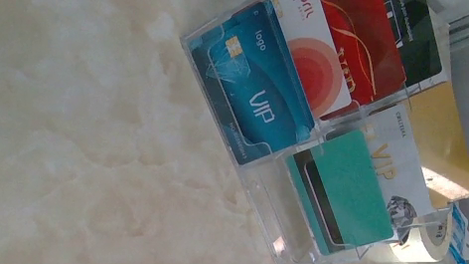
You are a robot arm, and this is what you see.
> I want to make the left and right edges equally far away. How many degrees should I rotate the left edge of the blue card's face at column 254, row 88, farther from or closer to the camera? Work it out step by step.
Normal (right, down, forward): x=-0.18, y=0.19, z=-0.97
Result: Turn it 8° closer to the camera.
